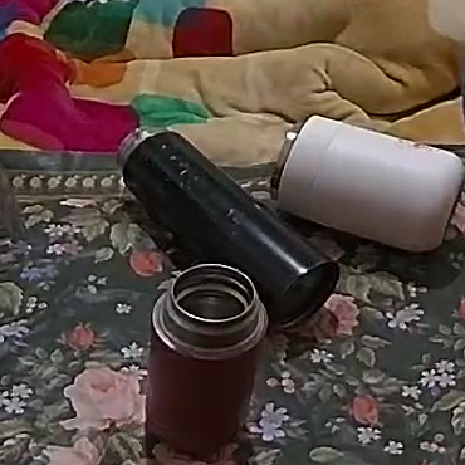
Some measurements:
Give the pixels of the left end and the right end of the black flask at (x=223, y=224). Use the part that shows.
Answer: (x=123, y=145) and (x=326, y=298)
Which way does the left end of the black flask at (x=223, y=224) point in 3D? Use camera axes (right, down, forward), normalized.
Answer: x=-0.65, y=-0.52, z=0.56
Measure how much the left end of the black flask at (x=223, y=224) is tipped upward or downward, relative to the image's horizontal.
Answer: 37 deg upward
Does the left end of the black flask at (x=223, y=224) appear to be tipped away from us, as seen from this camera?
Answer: yep
